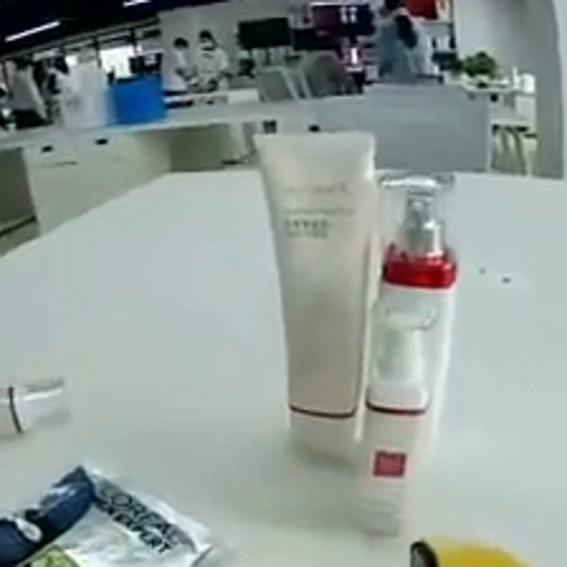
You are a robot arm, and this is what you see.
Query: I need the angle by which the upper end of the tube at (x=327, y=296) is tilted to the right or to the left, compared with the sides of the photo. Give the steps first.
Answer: Ends: upper (x=319, y=133); lower (x=323, y=459)
Result: 1 degree to the left
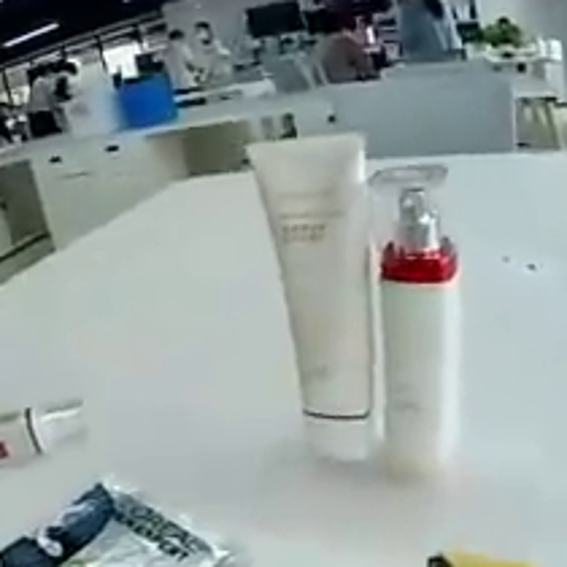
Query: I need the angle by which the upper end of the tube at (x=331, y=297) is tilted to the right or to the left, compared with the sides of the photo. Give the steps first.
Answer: Ends: upper (x=300, y=135); lower (x=348, y=461)
Result: 8 degrees to the left
